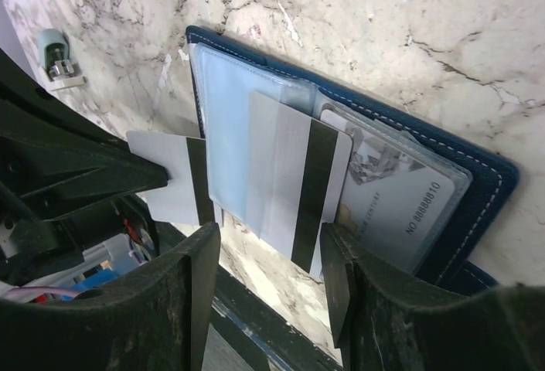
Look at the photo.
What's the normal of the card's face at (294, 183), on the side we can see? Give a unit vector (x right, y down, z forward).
x=-0.70, y=0.40, z=-0.60

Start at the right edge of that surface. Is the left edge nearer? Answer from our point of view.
no

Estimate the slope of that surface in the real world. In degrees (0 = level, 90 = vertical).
3 degrees

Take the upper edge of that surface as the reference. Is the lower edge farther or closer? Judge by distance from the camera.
farther

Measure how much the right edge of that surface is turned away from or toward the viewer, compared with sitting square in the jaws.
toward by 43 degrees

